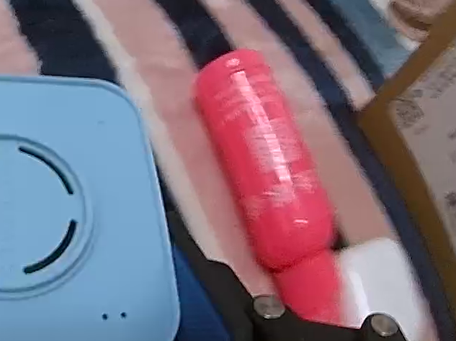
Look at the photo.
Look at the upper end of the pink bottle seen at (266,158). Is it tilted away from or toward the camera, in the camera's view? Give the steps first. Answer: Ends: upper (225,55); lower (298,264)
Axis, lower to upper (right, down, forward): [-0.32, -0.91, 0.26]
Result: Away.
